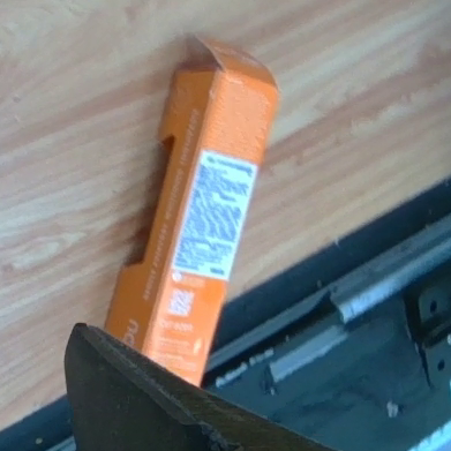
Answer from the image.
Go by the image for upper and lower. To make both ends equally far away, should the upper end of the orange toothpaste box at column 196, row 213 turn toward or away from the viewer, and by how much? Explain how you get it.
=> Ends: upper column 240, row 44; lower column 153, row 373
Axis, lower to upper (right, down, forward): [0.24, -0.97, 0.03]
Result: Turn it toward the viewer by 2 degrees
